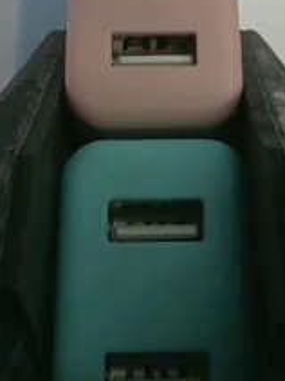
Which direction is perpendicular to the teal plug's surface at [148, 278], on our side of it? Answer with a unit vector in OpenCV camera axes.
(-0.06, -0.17, -0.98)
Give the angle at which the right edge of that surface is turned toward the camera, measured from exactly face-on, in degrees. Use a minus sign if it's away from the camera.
3
